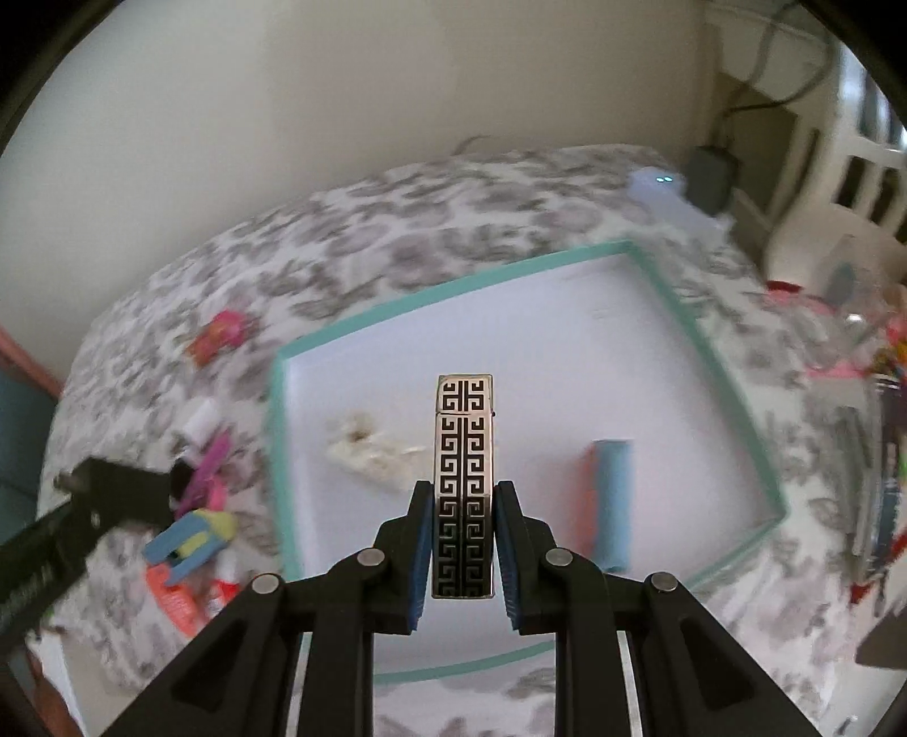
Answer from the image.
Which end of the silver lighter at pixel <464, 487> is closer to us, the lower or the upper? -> the lower end
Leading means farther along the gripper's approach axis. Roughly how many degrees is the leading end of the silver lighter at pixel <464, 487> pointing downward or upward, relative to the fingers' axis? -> upward by 52°
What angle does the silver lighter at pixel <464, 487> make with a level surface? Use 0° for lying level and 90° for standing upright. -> 3°
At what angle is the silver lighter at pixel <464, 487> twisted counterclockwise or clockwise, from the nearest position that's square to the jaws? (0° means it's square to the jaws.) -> counterclockwise by 1°
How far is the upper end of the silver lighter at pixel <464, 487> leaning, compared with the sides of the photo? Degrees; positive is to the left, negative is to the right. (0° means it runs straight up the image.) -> 0
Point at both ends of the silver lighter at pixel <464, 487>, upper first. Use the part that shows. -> <463, 374> and <464, 600>
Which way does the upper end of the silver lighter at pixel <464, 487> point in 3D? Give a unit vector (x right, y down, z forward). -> (0.00, -0.88, 0.47)
